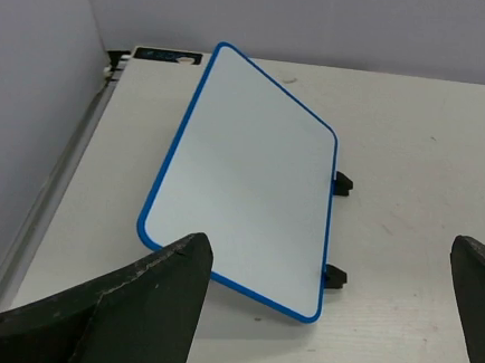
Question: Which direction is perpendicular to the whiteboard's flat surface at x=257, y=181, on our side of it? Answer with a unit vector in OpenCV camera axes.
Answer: x=0.59, y=-0.41, z=-0.69

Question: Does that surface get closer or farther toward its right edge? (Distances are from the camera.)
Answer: Farther.

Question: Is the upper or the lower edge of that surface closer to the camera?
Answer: The lower edge.

